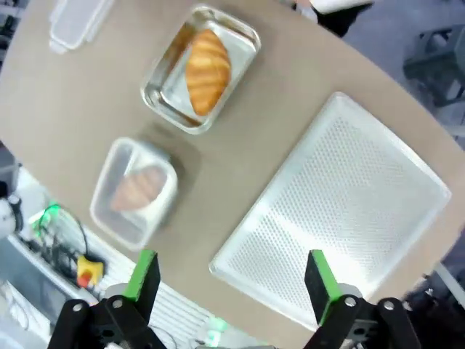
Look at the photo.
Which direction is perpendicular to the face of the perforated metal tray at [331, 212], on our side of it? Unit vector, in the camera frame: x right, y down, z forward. (-0.18, 0.23, -0.96)
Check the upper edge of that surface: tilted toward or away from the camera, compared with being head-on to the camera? toward
